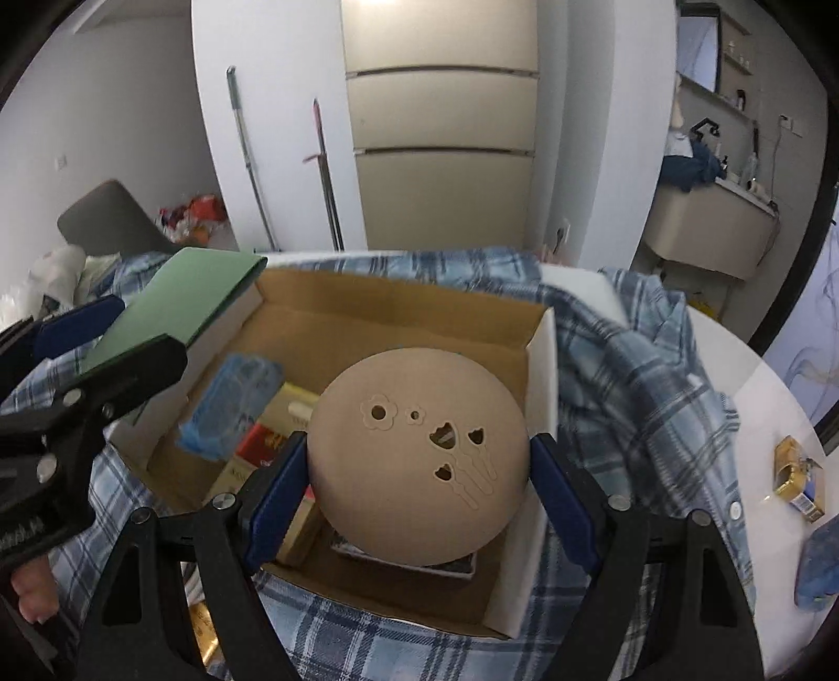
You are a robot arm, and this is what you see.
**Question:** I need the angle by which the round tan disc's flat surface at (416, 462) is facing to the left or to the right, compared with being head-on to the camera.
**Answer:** 1 degree to the right

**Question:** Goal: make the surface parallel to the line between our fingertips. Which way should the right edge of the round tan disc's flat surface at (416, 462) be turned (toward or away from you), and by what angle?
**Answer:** Turn it 1 degree toward me

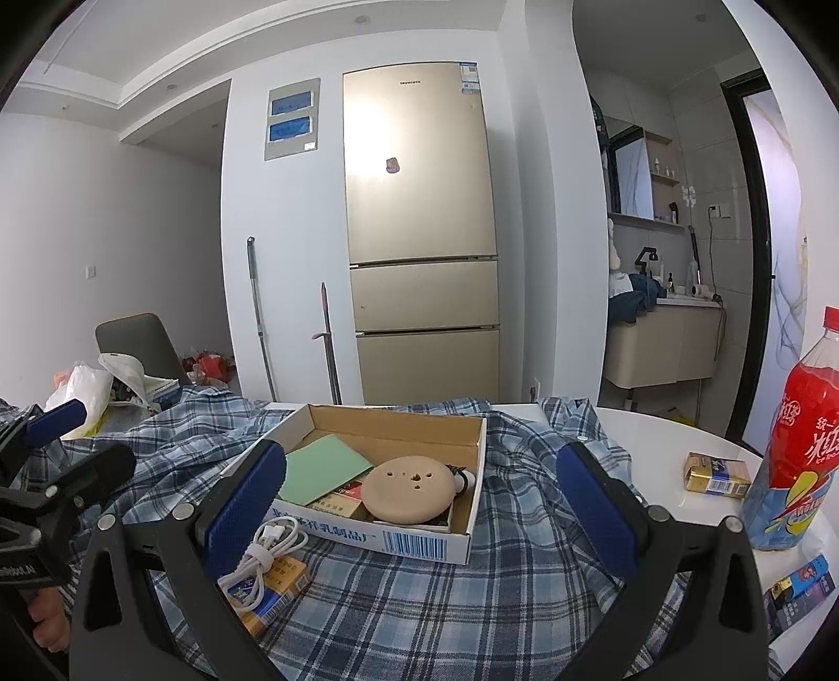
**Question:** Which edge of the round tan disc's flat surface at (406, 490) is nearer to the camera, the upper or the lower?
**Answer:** The lower edge

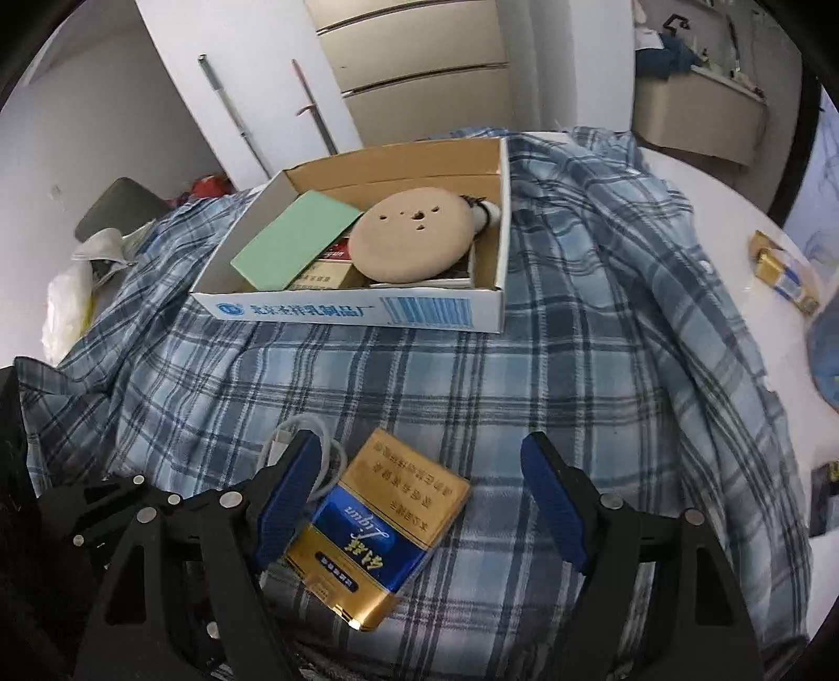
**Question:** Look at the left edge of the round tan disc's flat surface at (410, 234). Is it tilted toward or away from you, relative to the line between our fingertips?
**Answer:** Away from me

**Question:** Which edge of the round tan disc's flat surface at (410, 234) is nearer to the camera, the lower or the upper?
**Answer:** The lower edge

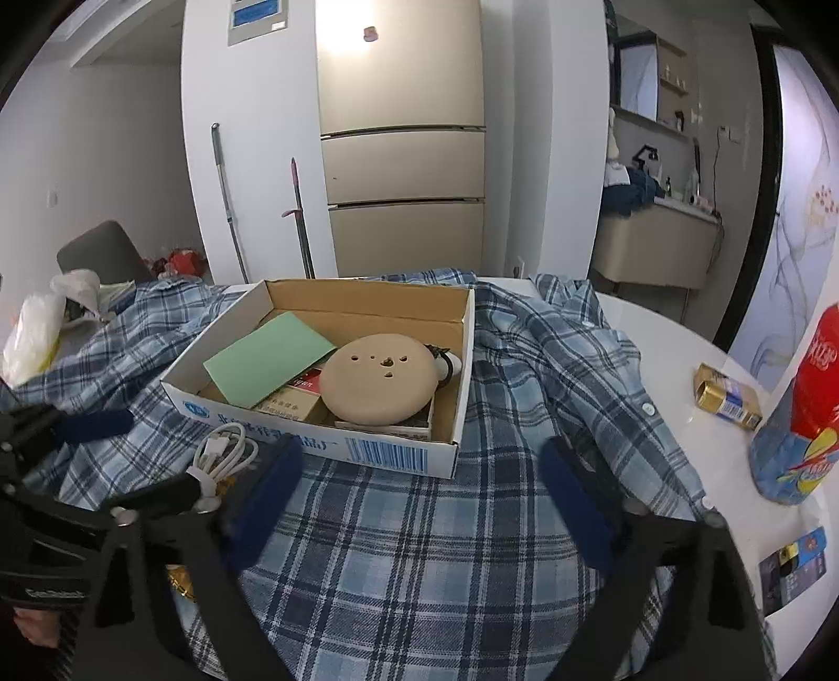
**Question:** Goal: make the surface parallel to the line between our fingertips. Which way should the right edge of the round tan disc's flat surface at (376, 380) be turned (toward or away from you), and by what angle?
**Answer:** Turn it 3 degrees away from me

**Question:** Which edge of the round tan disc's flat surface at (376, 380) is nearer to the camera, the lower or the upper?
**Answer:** The lower edge

